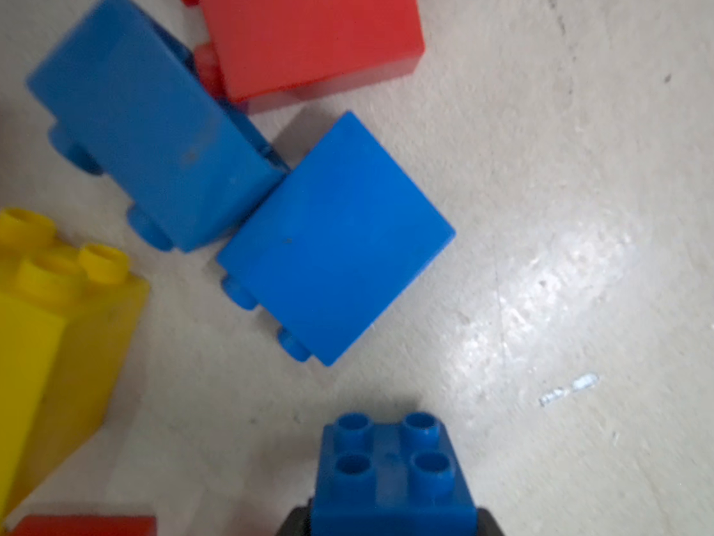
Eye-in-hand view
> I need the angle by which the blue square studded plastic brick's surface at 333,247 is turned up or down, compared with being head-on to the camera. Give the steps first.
Normal (right, down, forward): [-0.01, 0.15, -0.99]
Result: Down by 6°
